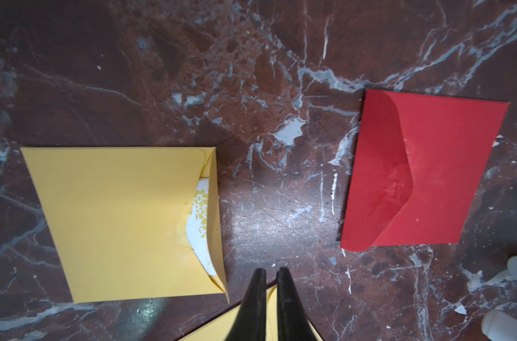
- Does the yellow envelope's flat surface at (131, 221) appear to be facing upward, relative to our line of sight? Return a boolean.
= False
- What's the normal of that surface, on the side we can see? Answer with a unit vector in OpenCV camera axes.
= x=0.03, y=0.28, z=-0.96
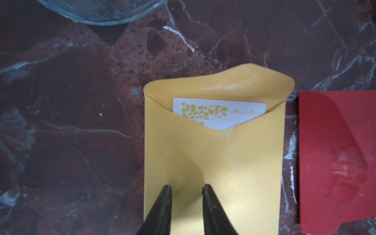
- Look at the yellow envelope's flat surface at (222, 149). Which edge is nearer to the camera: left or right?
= Left
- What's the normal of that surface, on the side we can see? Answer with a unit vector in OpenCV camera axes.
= x=0.12, y=0.06, z=-0.99
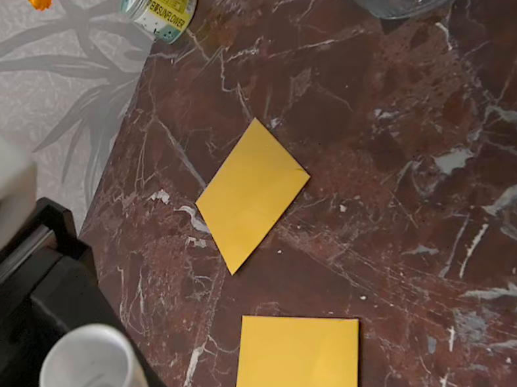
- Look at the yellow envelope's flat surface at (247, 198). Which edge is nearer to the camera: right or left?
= Right
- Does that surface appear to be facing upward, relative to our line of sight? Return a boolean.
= True
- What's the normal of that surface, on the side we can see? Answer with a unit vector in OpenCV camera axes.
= x=-0.69, y=-0.33, z=-0.65
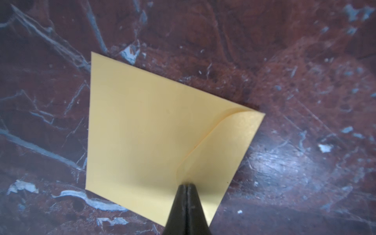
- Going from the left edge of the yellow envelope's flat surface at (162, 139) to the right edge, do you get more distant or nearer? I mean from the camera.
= Nearer
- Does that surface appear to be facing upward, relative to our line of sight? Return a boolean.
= False
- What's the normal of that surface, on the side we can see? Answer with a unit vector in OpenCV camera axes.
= x=-0.21, y=0.27, z=-0.94
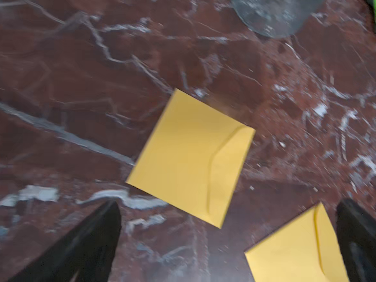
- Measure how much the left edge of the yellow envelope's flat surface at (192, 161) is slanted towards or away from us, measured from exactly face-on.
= Towards by 5°
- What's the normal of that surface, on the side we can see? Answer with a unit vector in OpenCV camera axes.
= x=0.06, y=-0.09, z=-0.99
